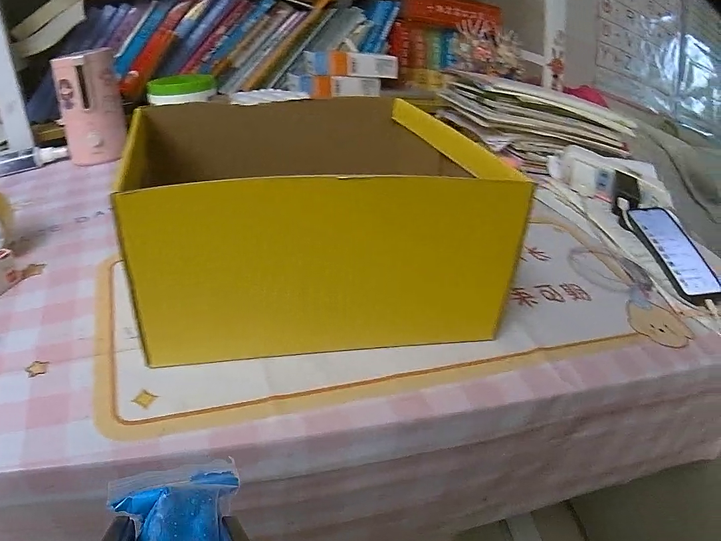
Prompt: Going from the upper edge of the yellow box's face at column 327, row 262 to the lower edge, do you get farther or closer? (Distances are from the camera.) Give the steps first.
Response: Normal (right, down, forward): x=0.29, y=0.53, z=-0.80
Result: farther

